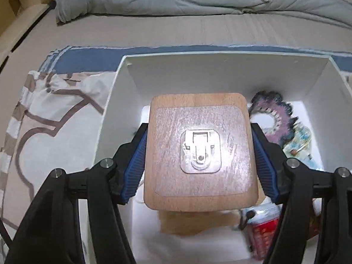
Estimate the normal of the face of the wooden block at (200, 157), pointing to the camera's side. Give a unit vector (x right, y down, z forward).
[-0.12, -0.32, -0.94]

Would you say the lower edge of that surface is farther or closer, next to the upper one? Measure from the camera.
closer

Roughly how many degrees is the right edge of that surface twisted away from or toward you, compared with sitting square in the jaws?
2 degrees toward me

